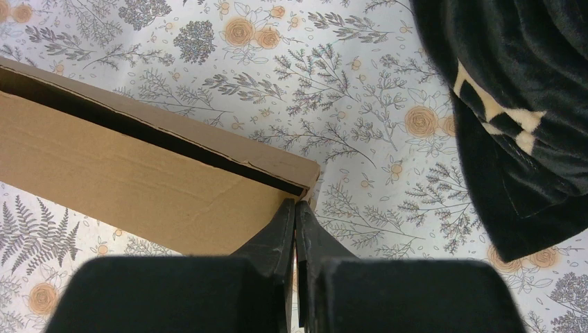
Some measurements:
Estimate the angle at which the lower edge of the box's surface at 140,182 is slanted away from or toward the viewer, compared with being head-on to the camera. 0°
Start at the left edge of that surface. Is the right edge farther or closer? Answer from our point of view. closer
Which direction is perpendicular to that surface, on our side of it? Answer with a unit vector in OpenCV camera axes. (-0.12, -0.05, -0.99)
